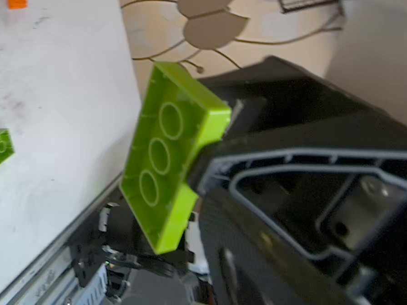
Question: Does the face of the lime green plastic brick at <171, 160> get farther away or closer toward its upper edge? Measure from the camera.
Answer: Closer

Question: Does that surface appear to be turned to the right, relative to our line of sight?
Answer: No

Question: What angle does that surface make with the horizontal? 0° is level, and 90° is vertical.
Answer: 61 degrees

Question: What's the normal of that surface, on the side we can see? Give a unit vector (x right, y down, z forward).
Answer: (-0.71, 0.09, -0.70)

